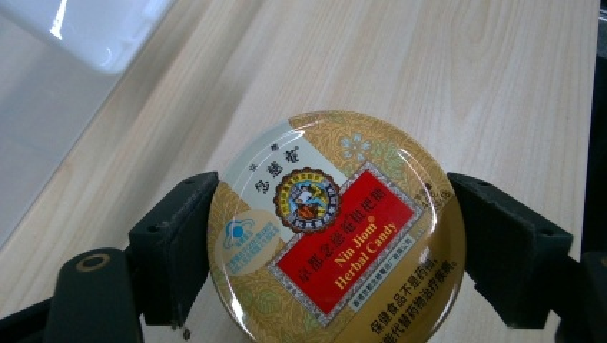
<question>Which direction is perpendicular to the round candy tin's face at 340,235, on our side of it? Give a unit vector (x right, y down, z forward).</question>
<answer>[0.01, -0.23, -0.97]</answer>
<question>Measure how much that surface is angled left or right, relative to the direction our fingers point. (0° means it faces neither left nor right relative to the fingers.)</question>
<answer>1° right.</answer>
